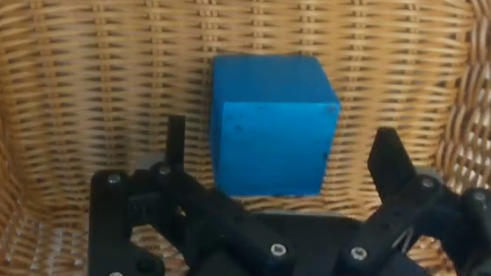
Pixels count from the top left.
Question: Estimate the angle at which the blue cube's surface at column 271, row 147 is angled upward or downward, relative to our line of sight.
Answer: 32° down.

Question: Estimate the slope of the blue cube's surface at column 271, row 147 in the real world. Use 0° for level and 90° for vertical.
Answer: 3°.

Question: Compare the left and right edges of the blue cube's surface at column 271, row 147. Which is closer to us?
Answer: Left.

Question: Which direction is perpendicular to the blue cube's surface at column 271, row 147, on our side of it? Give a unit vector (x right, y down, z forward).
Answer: [0.11, 0.51, -0.85]

